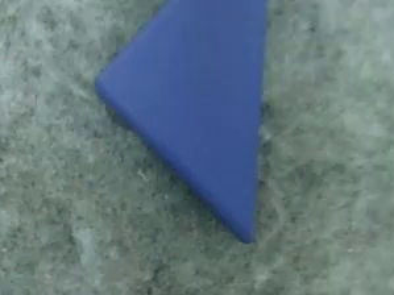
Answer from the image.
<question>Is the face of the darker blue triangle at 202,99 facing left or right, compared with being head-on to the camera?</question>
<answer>Right</answer>
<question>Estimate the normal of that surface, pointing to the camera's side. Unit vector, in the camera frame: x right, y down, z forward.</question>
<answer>(0.21, -0.04, -0.98)</answer>
